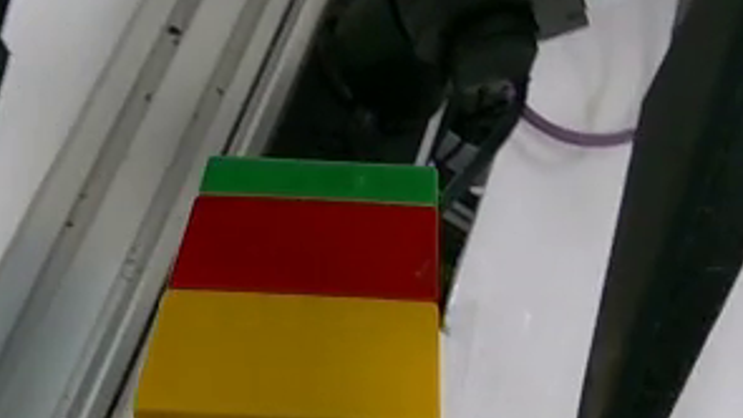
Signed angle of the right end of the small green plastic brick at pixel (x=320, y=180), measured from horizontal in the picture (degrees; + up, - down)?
-3

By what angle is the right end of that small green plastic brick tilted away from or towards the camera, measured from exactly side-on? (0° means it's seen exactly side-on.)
towards the camera by 3°

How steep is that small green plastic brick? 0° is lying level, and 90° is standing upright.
28°

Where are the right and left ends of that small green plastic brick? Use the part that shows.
(x=437, y=187) and (x=202, y=173)

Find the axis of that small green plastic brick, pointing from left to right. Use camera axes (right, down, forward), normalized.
x=1.00, y=0.06, z=0.00

